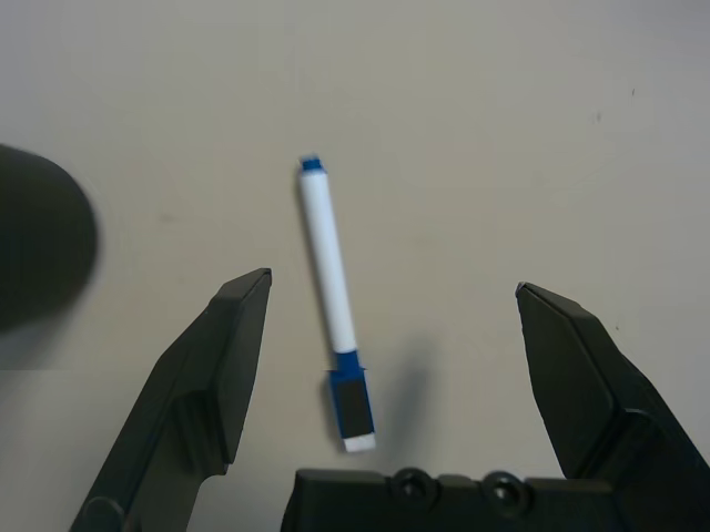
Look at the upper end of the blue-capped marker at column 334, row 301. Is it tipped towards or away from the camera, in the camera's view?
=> towards
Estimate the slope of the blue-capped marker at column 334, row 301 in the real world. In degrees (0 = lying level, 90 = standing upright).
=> 1 degree
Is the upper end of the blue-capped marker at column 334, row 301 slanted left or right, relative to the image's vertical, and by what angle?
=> 10 degrees left
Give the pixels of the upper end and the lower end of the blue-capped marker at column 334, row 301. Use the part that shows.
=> column 310, row 157 and column 360, row 451
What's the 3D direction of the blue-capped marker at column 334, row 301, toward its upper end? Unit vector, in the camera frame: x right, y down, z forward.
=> x=-0.16, y=-0.98, z=-0.13
